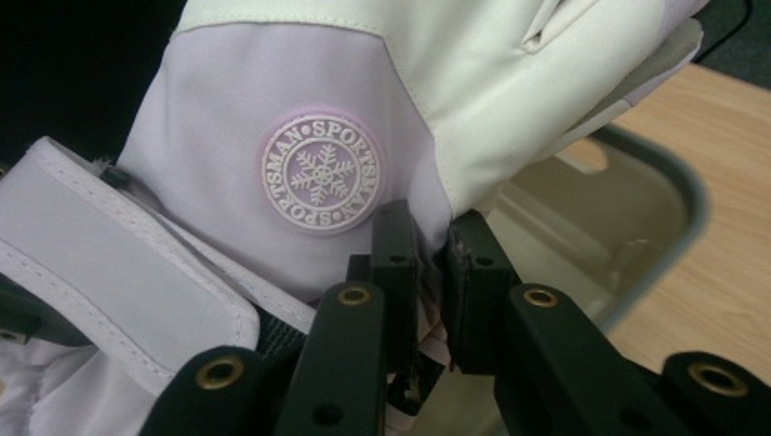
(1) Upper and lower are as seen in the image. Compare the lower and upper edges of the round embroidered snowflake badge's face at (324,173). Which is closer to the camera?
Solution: upper
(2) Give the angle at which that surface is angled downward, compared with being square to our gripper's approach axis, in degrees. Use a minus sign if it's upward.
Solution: 4
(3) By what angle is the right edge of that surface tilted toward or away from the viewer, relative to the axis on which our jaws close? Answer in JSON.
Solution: {"direction": "away", "degrees": 5}
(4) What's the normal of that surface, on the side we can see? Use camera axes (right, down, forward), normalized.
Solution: [0.09, 0.35, -0.93]
